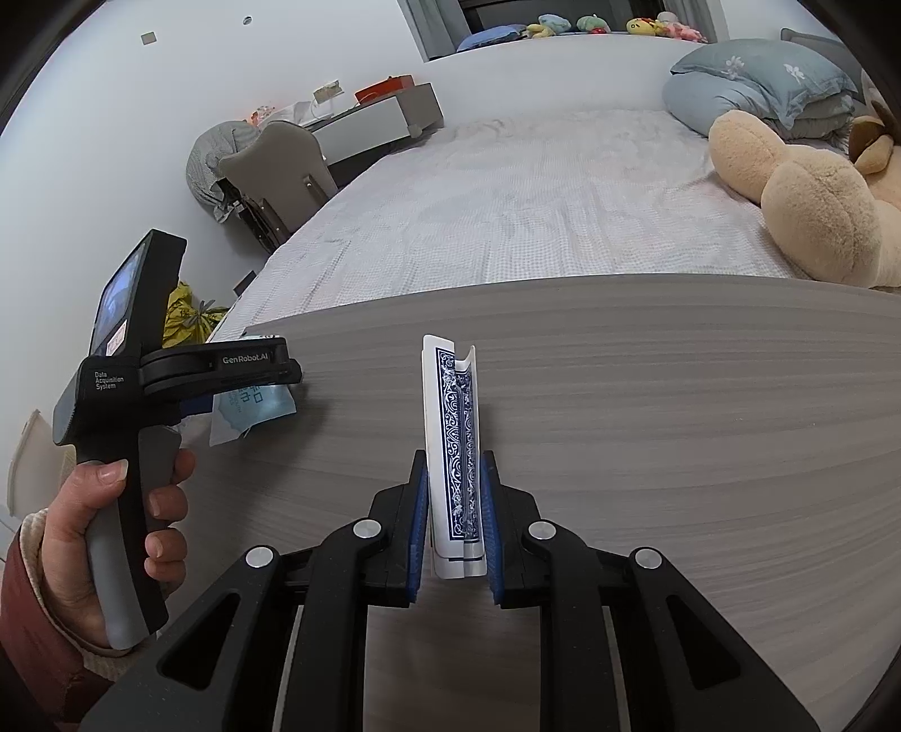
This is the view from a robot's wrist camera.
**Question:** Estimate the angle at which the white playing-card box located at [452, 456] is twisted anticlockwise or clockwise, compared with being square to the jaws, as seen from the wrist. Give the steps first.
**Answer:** Ends: upper [446, 333]; lower [458, 579]
Axis, lower to upper (right, down, forward): (-0.04, -0.91, 0.41)
Fingers: (0.00, -0.21, 0.98)
Result: 3 deg anticlockwise

